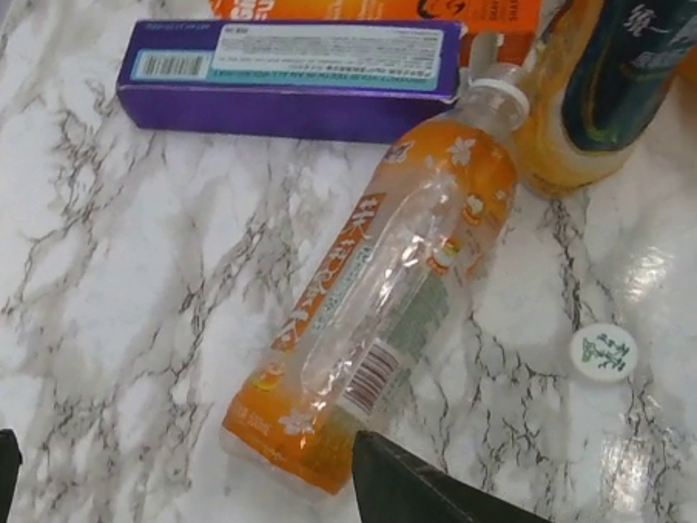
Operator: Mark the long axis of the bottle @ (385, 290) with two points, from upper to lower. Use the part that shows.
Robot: (518, 67) and (272, 477)
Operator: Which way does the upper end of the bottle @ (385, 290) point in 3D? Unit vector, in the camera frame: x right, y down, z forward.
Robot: (0.48, -0.82, 0.30)
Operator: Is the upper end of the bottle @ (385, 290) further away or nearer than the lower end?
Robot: Further away.
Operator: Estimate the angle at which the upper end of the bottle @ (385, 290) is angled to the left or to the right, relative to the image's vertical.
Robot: To the right by 31 degrees.
